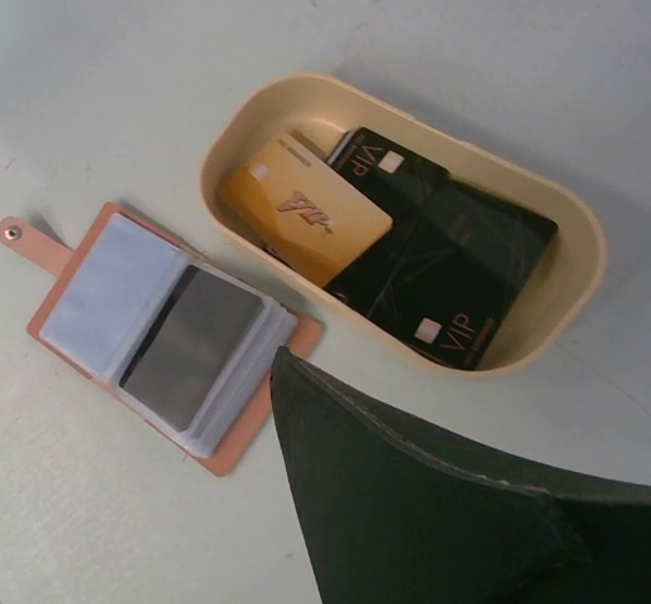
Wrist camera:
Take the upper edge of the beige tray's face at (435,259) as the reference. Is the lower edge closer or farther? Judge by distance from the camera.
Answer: Closer.
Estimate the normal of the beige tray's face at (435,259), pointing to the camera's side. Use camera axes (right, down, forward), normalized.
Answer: x=-0.03, y=-0.23, z=-0.97
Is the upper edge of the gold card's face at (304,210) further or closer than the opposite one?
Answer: Further.
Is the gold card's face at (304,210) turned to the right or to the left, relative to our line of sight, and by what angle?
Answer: Left by 3 degrees.
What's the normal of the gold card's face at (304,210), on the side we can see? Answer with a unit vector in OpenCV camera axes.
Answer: x=-0.01, y=-0.19, z=-0.98
